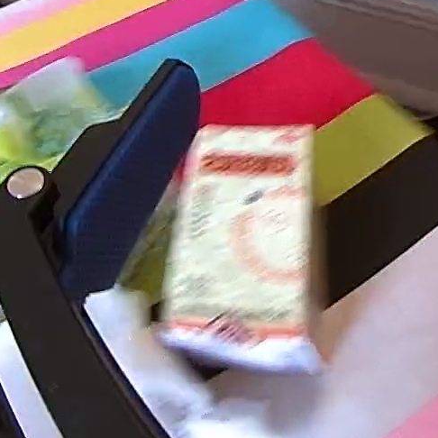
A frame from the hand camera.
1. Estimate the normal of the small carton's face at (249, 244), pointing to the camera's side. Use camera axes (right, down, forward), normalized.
(-0.25, -0.47, -0.85)
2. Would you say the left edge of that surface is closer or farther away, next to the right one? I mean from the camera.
farther away
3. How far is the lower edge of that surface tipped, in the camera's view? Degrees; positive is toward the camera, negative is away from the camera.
26
